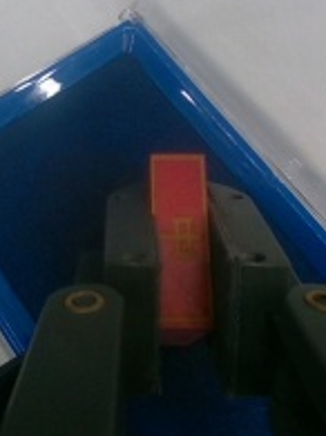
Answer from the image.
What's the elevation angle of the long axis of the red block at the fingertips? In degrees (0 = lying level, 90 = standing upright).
3 degrees
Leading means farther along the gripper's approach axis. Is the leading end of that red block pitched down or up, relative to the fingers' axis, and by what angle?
up by 49 degrees
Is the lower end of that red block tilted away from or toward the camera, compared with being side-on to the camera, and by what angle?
toward the camera by 17 degrees
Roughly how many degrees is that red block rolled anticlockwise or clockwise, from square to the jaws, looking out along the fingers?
anticlockwise by 3 degrees
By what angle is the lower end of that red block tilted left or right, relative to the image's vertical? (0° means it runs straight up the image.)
right by 4 degrees
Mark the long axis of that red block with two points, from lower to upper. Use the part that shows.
column 189, row 345 and column 174, row 153
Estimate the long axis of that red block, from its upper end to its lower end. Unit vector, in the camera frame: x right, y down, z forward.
(0.06, 0.94, -0.35)
